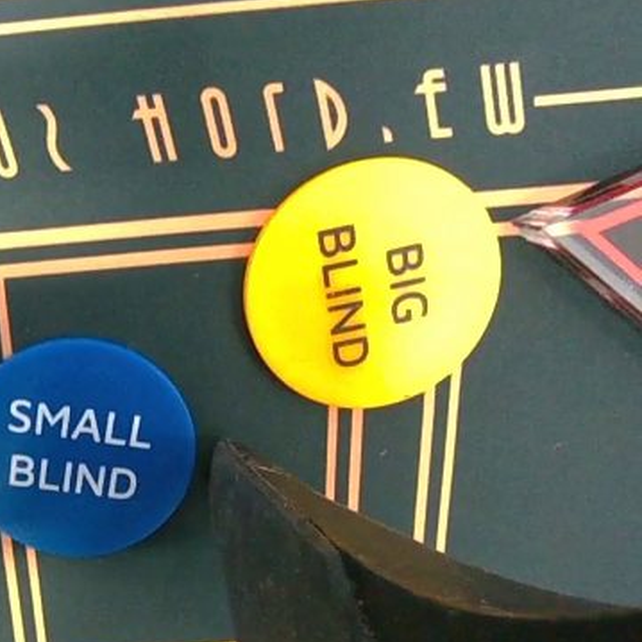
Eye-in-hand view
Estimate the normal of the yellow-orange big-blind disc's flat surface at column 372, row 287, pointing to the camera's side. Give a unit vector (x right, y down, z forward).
x=0.32, y=0.22, z=-0.92
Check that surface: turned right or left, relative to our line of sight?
right
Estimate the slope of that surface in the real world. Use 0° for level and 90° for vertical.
2°
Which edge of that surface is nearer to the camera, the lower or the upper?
upper
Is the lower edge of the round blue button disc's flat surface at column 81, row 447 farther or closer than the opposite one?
farther
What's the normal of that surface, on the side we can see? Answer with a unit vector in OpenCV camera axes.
x=0.32, y=0.24, z=-0.92
